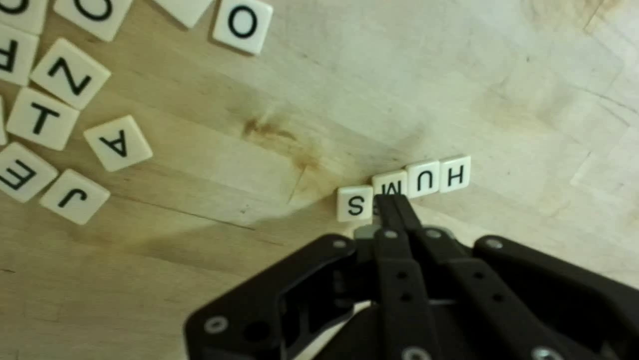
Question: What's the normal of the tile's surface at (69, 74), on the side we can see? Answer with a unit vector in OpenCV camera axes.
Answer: [0.25, 0.41, -0.88]

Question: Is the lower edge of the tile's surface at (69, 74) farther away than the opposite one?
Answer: yep

